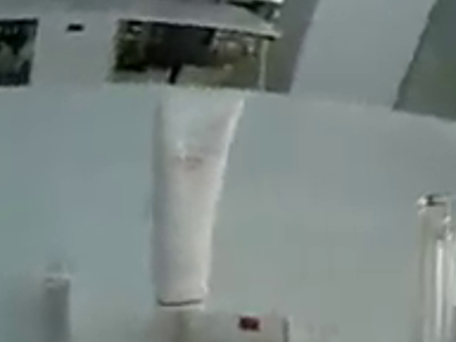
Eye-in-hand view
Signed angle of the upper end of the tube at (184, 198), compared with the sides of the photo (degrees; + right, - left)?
5
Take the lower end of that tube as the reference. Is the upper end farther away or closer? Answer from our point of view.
Closer.
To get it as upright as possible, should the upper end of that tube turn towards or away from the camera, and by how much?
Turn it 2 deg towards the camera.
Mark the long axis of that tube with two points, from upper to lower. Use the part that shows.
(199, 91) and (179, 305)
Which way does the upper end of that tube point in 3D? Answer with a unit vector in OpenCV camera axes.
(0.12, -0.93, -0.35)
